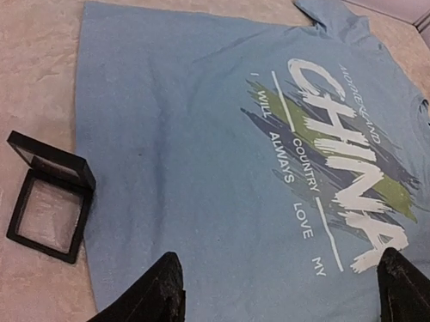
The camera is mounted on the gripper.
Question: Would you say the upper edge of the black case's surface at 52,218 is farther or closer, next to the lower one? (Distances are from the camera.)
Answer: Farther

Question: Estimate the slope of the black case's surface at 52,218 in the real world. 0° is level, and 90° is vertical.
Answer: 1 degree

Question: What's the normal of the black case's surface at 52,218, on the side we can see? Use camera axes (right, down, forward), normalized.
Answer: [0.29, -0.37, -0.88]

